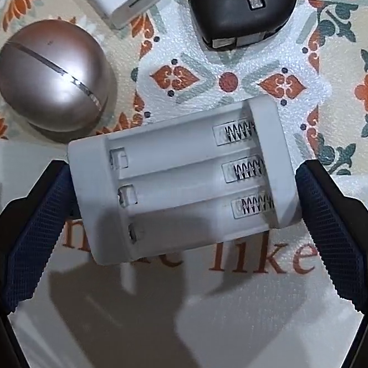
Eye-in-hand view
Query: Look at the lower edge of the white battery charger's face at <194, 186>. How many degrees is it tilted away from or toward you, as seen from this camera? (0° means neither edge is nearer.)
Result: away by 5 degrees
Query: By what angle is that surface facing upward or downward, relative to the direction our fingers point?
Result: up by 28 degrees
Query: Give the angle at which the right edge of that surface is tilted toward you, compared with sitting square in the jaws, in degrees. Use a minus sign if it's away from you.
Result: 3
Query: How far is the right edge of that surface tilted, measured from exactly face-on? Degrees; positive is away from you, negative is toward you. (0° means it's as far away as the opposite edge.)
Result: -1
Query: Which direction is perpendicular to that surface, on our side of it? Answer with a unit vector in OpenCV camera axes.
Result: [-0.04, 0.09, -1.00]
